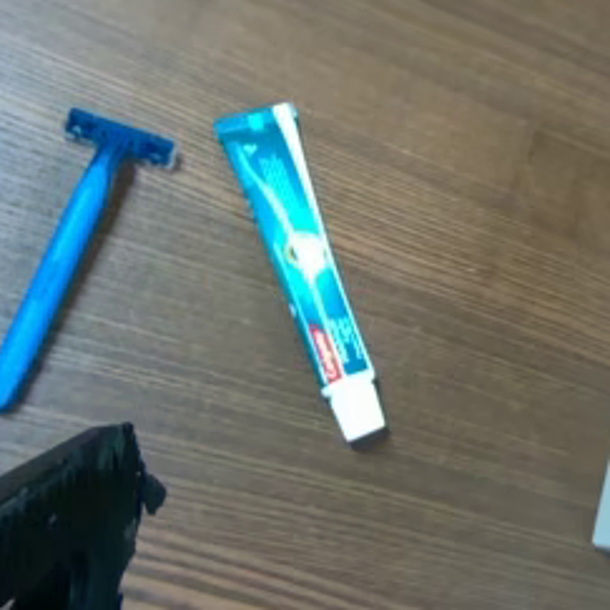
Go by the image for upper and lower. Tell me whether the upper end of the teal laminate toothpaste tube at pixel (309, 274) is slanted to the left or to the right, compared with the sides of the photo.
Left.
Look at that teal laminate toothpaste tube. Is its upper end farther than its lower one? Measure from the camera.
Yes.
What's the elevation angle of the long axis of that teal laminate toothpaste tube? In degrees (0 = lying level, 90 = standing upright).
5 degrees.
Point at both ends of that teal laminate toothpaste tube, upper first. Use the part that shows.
(249, 109) and (369, 440)
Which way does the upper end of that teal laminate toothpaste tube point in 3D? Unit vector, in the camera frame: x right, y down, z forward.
(-0.33, -0.91, 0.23)
